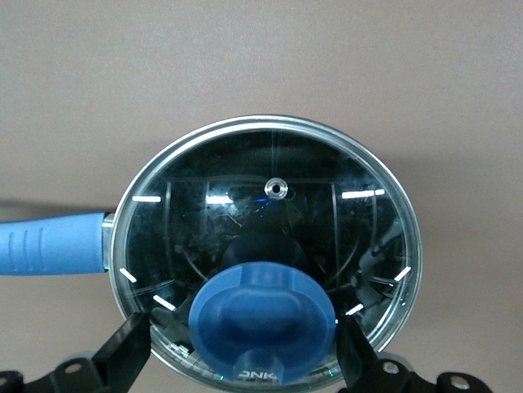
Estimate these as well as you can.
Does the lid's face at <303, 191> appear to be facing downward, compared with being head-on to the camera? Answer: Yes.
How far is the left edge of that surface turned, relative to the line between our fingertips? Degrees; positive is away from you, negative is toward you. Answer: 0
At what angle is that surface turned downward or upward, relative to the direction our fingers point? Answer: 12° down.
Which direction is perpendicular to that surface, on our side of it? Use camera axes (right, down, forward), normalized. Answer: [0.00, 0.28, -0.96]
